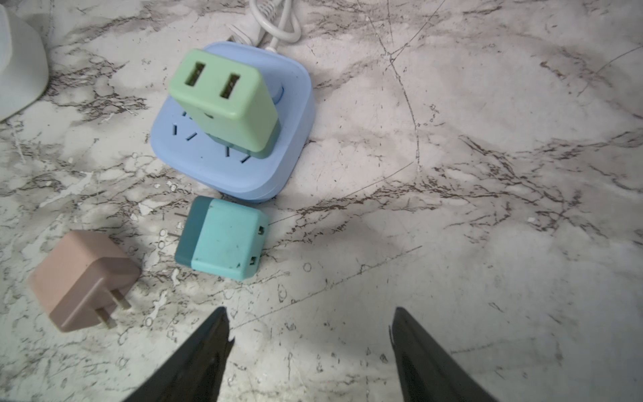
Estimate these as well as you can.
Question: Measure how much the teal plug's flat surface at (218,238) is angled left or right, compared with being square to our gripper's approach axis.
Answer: 7 deg left.

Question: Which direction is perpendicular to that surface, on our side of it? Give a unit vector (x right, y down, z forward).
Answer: (-0.04, -0.22, -0.97)

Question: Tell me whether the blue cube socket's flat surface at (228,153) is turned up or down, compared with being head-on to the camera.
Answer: Up.

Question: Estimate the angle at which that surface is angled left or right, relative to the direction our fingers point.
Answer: 7 deg left.

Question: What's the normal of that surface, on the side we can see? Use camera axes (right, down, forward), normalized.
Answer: (-0.05, -0.22, -0.97)

